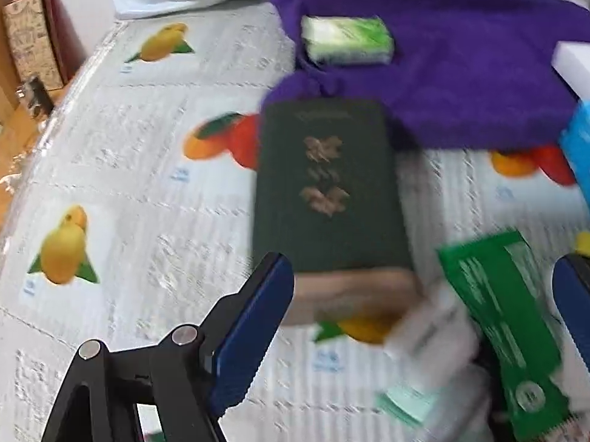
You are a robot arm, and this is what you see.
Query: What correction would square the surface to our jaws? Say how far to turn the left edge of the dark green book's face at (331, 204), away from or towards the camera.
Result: Turn it away from the camera by 9 deg.
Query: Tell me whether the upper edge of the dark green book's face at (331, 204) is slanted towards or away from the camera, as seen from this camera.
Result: Away.
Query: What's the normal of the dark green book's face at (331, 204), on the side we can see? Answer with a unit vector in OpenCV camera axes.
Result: (-0.13, -0.46, -0.88)
